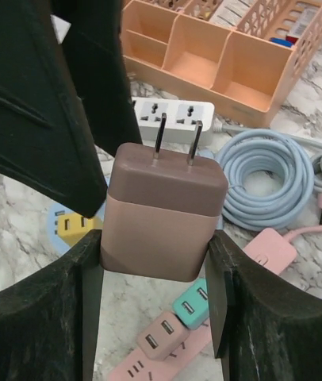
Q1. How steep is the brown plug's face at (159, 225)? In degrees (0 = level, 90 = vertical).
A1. 54°.

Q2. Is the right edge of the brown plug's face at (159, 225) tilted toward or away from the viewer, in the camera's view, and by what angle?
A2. Away by 1°.

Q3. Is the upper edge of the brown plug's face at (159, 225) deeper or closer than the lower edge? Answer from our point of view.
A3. Closer.

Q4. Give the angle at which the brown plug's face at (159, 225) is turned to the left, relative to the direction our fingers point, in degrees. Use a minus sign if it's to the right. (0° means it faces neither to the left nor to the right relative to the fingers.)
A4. -2

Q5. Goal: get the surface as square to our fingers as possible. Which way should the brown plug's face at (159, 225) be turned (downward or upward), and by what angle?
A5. Turn it down by 24°.

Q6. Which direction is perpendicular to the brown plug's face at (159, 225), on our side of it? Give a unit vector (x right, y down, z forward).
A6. x=0.01, y=0.44, z=-0.90

